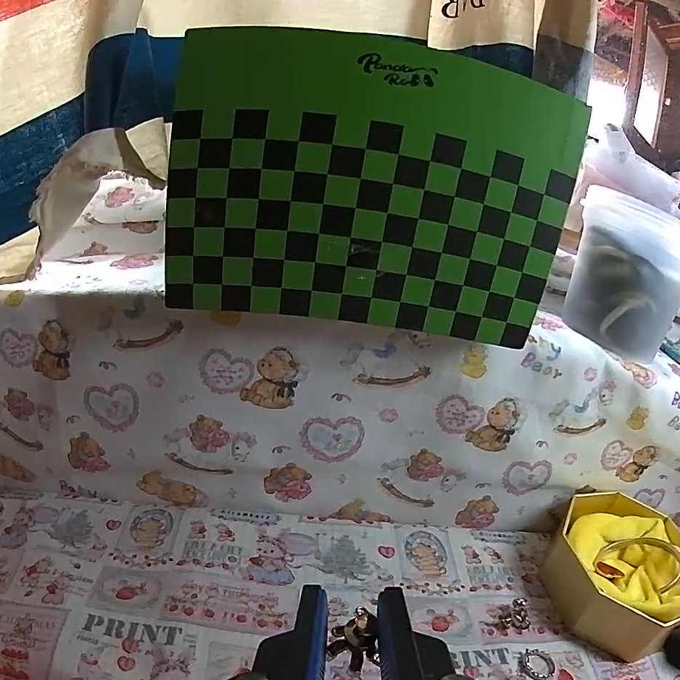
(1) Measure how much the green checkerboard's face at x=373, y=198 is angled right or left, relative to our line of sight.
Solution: 6 deg right
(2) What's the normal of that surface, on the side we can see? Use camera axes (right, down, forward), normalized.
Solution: x=0.04, y=0.41, z=-0.91
